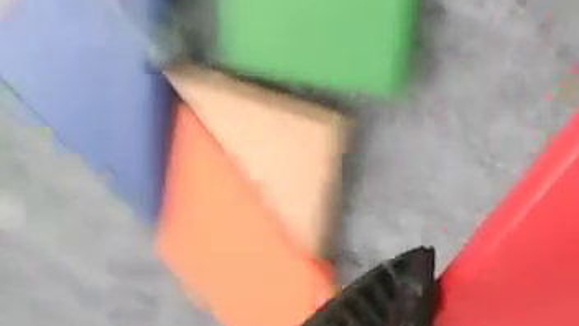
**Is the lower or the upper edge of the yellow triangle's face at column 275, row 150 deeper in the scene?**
Lower.

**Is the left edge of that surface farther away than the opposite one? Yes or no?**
Yes.

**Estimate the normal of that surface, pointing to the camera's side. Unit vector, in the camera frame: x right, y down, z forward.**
(-0.21, 0.46, -0.86)

